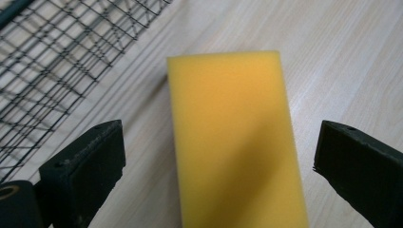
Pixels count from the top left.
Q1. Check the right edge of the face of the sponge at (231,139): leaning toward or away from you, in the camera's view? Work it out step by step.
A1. Normal (right, down, forward): x=0.11, y=-0.15, z=-0.98
Result: Away

